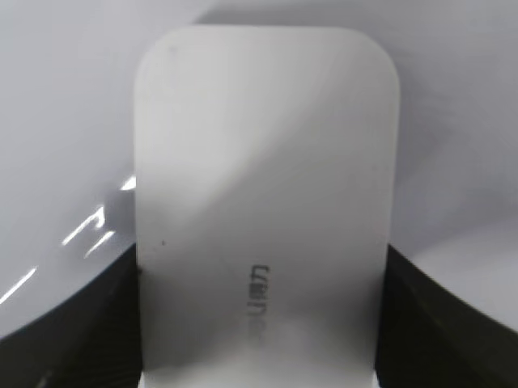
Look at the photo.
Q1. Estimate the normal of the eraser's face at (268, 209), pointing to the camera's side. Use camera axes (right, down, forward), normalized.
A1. [-0.01, 0.19, -0.98]

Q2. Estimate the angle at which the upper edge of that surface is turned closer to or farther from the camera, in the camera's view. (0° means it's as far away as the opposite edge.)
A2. Closer to the camera by 13°.

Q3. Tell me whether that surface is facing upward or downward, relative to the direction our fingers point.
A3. Upward.

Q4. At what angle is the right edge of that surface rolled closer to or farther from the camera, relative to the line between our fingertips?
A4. Closer to the camera by 2°.

